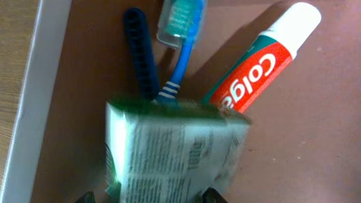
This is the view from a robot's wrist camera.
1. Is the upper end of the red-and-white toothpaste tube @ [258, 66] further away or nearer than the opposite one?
further away
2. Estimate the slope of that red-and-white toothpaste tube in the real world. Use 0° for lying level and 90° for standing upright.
11 degrees
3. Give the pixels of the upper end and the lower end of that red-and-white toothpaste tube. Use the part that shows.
[313, 6] and [216, 112]
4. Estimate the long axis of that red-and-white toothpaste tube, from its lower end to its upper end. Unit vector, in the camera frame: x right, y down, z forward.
[0.66, -0.75, 0.11]
